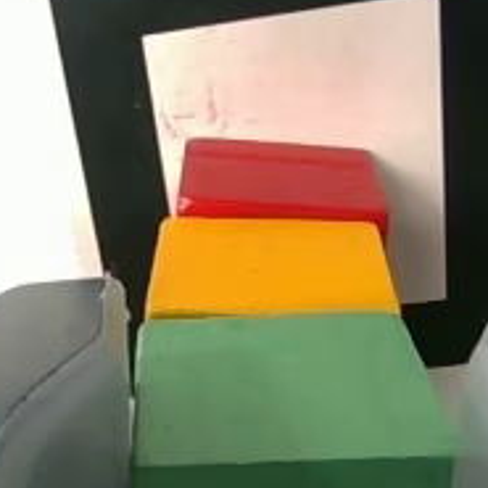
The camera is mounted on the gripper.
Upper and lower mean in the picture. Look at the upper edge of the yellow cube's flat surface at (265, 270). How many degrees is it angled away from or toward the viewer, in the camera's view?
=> away by 66 degrees
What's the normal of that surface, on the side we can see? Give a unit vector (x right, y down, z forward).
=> x=0.04, y=-0.92, z=-0.39
